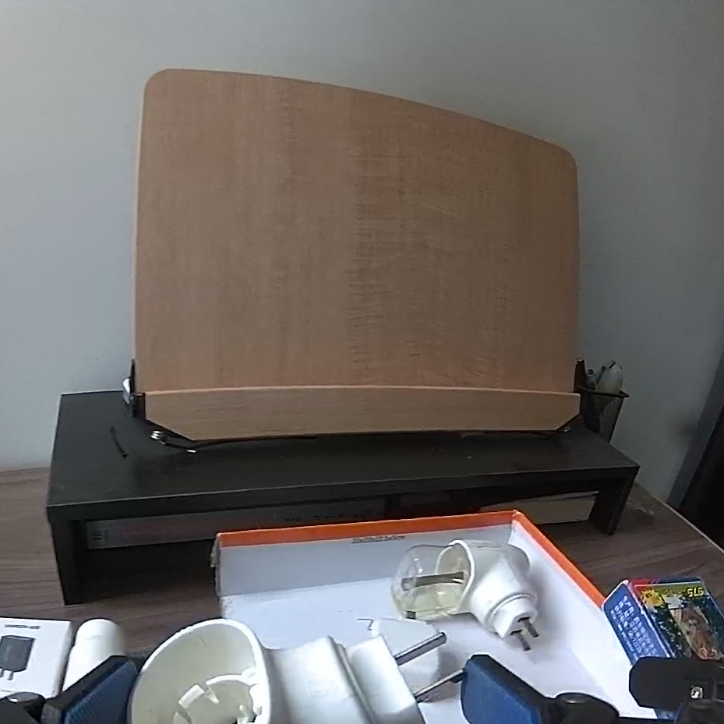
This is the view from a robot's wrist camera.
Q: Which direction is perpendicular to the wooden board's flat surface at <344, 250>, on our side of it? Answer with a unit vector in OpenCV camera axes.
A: x=0.41, y=0.04, z=-0.91
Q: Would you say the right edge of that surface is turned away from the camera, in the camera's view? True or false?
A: true
